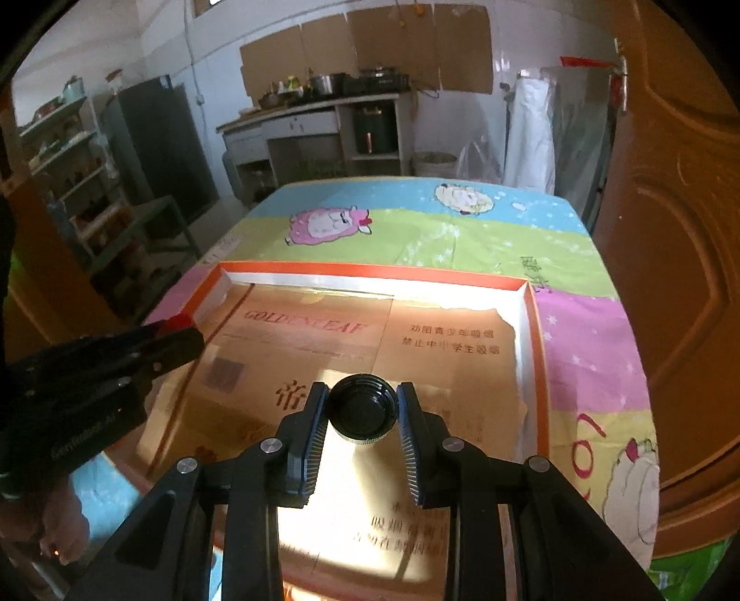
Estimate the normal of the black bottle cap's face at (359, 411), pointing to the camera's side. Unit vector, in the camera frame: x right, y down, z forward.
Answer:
(0.02, -0.39, -0.92)
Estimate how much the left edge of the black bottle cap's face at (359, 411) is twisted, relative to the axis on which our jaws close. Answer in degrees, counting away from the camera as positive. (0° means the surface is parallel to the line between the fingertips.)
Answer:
0
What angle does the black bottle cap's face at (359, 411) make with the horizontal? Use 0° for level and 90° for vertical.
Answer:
24 deg
